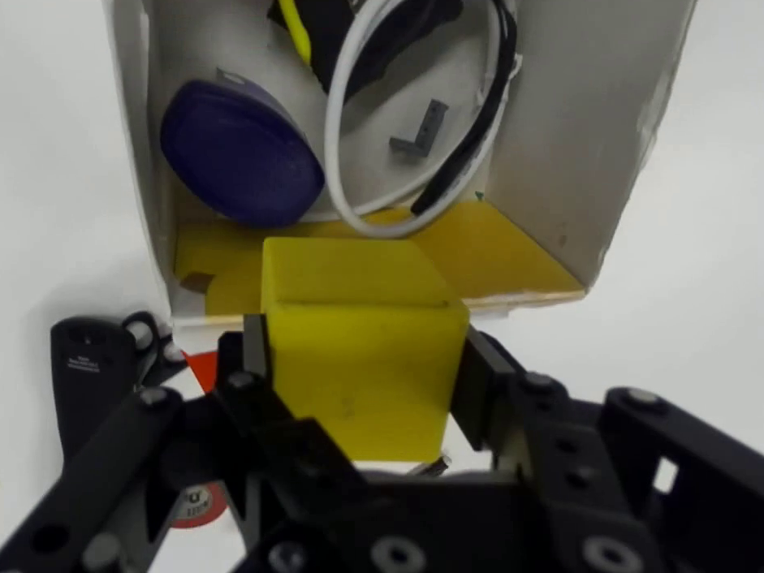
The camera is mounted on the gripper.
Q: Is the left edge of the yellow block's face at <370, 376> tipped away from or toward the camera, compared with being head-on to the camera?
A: Toward.
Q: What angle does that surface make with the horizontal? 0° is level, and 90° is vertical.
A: 10 degrees.
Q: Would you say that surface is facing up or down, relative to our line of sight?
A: Down.
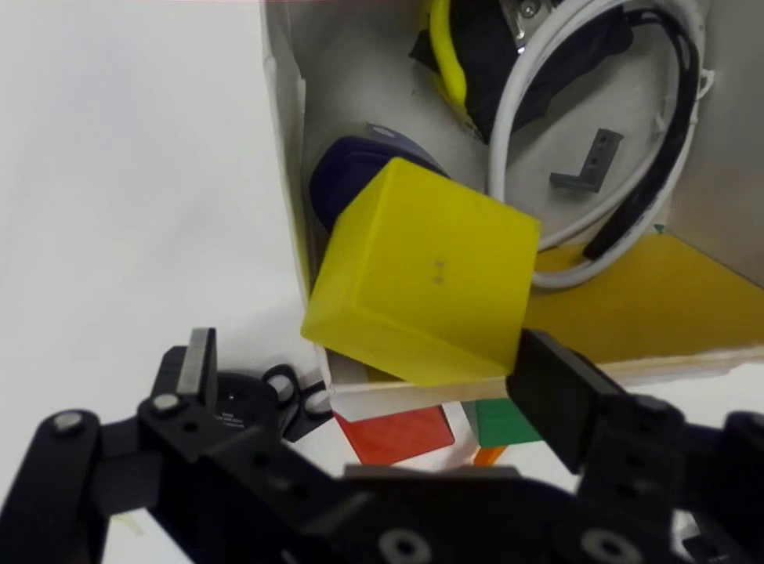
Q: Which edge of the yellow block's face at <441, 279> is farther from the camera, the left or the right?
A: Right.
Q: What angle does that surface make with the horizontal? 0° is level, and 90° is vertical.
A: 39 degrees.
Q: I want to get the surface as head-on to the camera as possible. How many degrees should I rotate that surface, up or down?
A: Turn it 11 degrees down.
